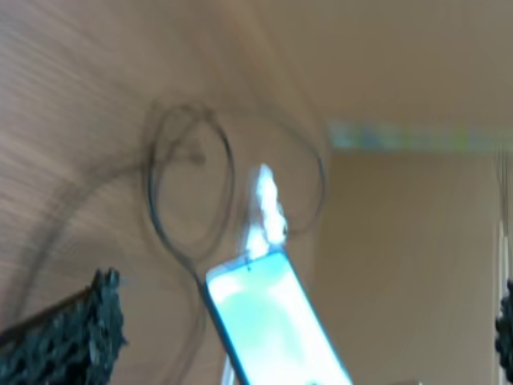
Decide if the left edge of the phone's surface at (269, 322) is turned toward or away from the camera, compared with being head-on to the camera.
Toward the camera
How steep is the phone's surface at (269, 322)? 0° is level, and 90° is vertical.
41 degrees
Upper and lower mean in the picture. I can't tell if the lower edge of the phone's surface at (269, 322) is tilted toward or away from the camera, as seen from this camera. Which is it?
Toward the camera
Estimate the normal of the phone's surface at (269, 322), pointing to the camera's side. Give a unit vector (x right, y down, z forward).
(0.50, -0.46, -0.74)
